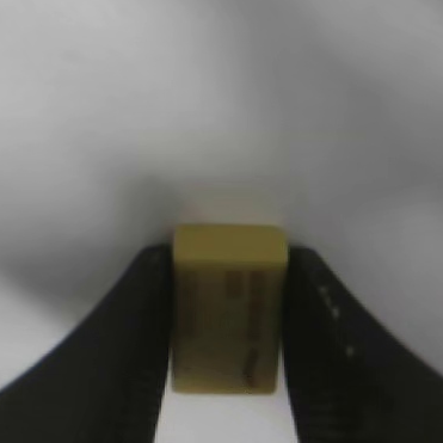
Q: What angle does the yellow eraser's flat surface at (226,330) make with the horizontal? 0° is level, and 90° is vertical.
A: 2 degrees.
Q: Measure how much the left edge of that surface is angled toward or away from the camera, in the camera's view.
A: 0 degrees.
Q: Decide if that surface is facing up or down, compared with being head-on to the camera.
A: Down.
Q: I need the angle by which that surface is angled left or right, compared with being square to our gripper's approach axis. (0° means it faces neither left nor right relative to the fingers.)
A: 1 degree left.
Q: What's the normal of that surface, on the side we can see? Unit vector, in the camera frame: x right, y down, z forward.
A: (-0.01, 0.48, -0.88)
